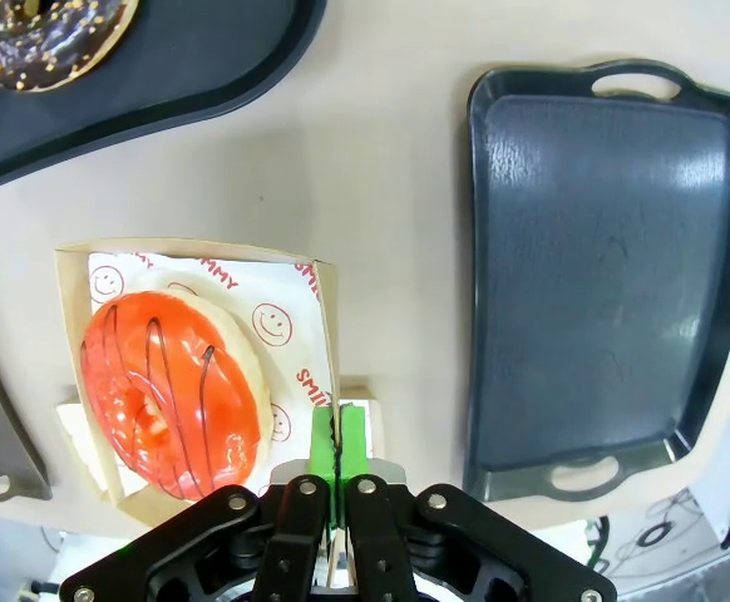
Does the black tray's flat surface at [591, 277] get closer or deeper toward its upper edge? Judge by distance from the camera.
Closer.

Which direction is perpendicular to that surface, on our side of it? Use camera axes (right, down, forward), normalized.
x=0.03, y=0.41, z=-0.91

